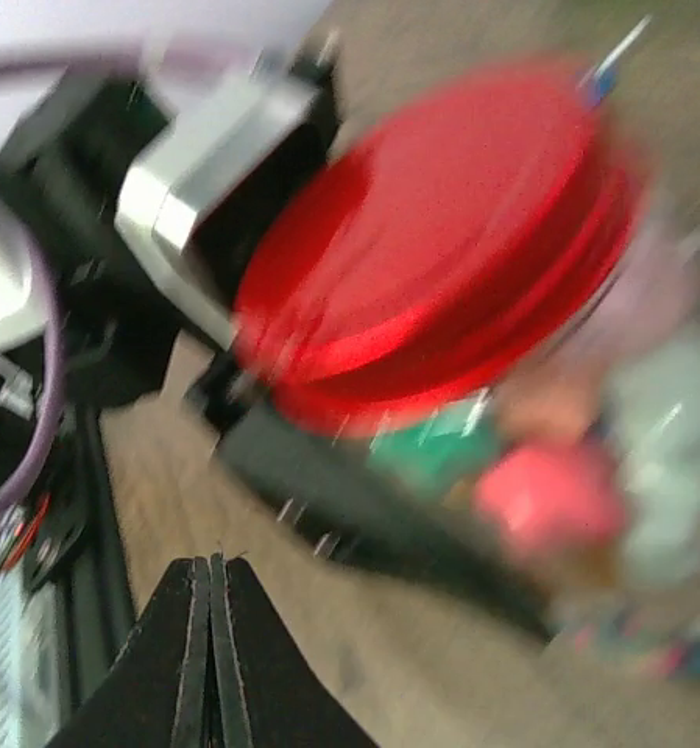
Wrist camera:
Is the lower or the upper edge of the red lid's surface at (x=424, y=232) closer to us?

Lower

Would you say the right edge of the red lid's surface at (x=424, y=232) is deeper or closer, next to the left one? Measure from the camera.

Closer

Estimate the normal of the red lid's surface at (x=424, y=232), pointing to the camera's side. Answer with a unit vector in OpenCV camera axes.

(-0.54, -0.52, -0.66)

